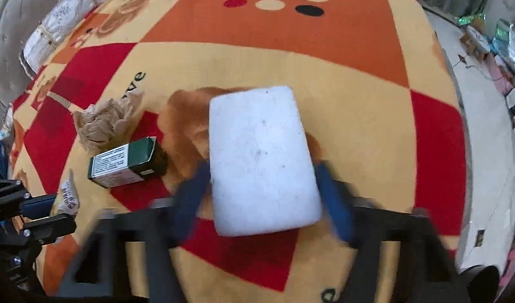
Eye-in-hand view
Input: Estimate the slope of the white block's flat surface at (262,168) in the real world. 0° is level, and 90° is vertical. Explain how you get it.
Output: Normal (right, down, forward): [-0.10, -0.31, -0.95]
Up: [-0.12, -0.33, -0.94]
Result: 2 degrees.
